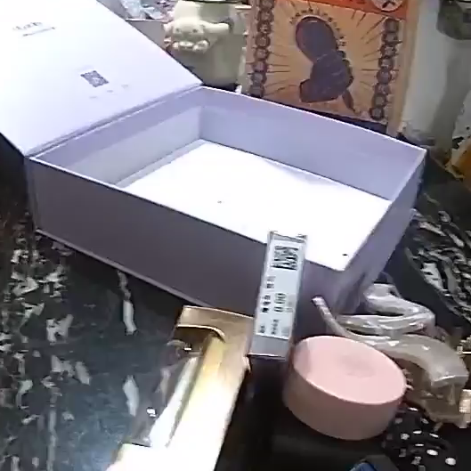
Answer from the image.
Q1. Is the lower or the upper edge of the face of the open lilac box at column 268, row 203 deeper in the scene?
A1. the upper edge

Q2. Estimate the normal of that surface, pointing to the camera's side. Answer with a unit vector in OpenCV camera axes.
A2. (0.10, -0.85, -0.52)

